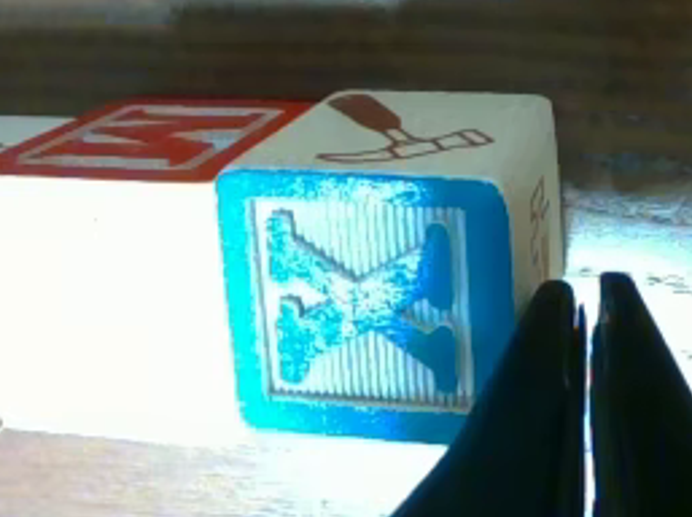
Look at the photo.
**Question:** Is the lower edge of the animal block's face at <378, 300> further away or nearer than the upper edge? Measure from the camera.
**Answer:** further away

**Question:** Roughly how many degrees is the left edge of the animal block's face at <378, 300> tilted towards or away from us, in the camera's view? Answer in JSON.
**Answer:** {"direction": "away", "degrees": 21}

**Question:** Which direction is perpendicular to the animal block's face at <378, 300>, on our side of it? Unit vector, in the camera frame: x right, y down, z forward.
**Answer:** [-0.35, 0.41, -0.84]

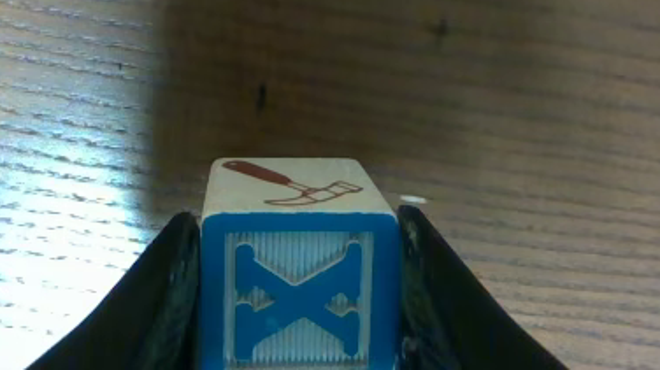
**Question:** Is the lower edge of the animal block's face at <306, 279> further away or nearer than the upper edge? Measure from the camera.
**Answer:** further away

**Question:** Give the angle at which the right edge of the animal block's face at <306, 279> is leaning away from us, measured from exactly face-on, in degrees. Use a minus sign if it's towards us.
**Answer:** 8

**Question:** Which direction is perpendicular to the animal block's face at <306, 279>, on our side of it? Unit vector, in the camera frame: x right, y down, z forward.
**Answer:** [0.17, 0.14, -0.98]

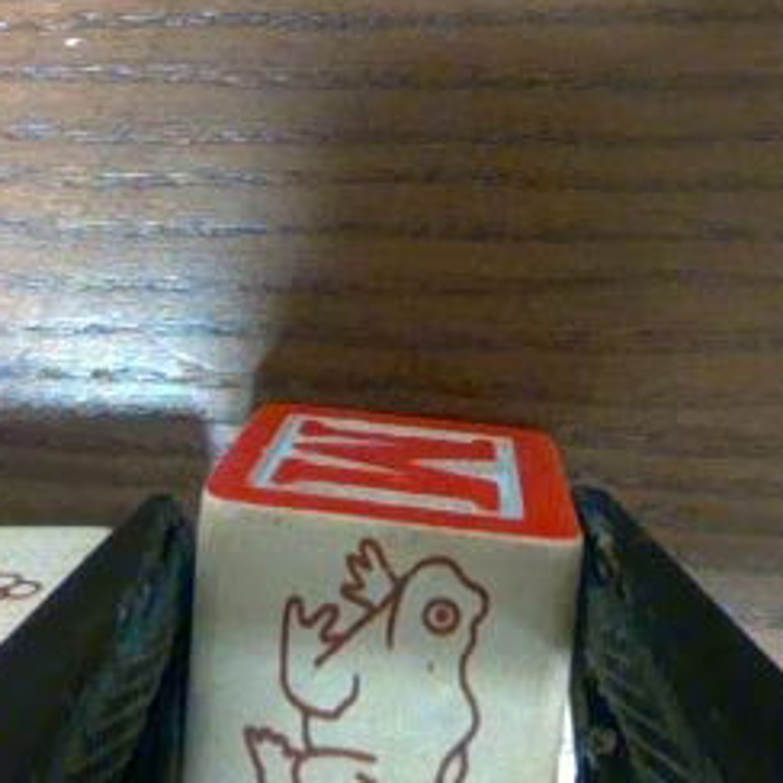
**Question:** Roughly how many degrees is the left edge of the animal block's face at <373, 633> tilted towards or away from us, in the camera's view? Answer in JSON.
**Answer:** {"direction": "away", "degrees": 2}

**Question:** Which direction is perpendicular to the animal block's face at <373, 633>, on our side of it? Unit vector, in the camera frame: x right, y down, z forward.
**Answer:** [-0.02, 0.13, -0.99]

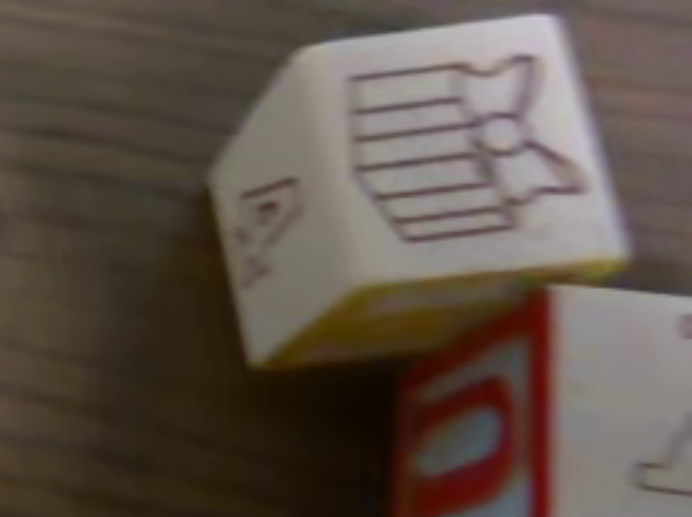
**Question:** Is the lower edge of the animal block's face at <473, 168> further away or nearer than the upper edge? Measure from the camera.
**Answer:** nearer

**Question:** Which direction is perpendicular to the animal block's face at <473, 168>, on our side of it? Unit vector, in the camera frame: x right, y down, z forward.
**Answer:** [0.38, -0.41, -0.83]

